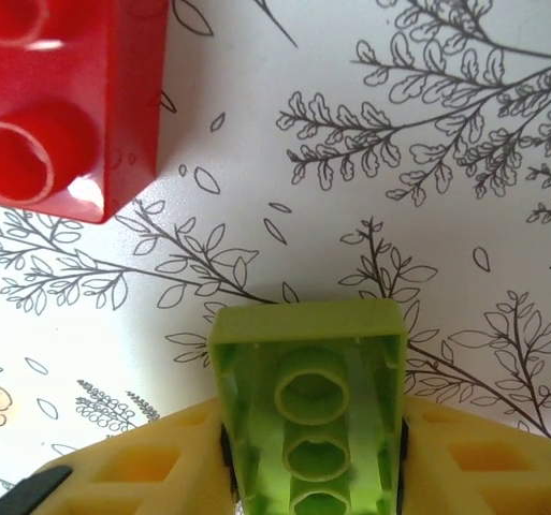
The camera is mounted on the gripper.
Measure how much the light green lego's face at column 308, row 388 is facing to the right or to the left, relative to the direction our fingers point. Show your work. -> Normal (right, down, forward): x=-0.09, y=0.40, z=-0.91
Fingers: x=0.07, y=-0.42, z=0.90
Result: 1 degree left
